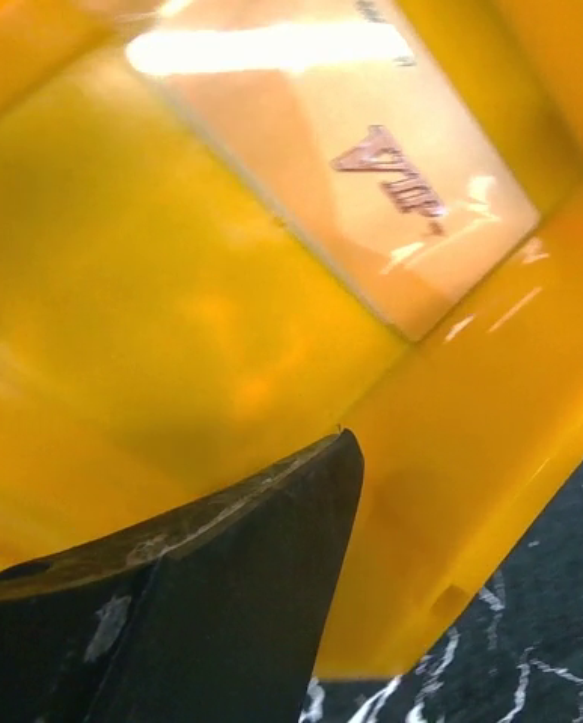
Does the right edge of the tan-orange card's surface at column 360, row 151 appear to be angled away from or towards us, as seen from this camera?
away from us

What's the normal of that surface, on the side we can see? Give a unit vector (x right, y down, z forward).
(0.18, 0.29, -0.94)

